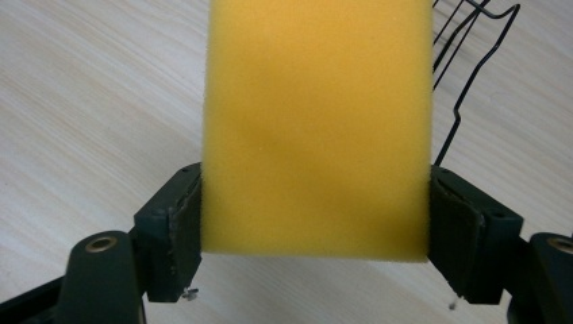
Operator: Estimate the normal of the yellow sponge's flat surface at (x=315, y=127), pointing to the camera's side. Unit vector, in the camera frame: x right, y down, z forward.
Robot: [-0.01, 0.00, -1.00]
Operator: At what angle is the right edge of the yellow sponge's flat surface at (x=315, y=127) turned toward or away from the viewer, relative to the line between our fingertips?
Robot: 1° toward
